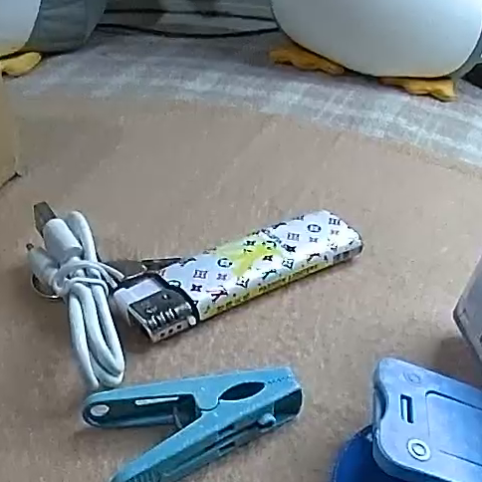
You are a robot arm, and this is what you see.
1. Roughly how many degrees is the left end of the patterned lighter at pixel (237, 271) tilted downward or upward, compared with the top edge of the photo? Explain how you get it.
Ends: left (122, 325); right (355, 224)
Result: 24 degrees down.
